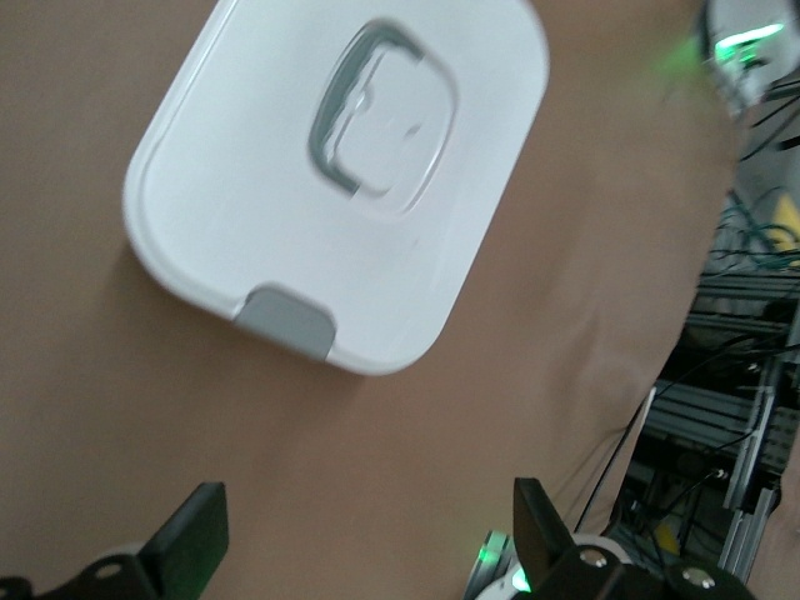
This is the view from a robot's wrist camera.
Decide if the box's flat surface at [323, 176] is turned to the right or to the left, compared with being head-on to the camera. to the right
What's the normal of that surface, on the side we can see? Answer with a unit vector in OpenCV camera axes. (0.50, 0.10, -0.86)
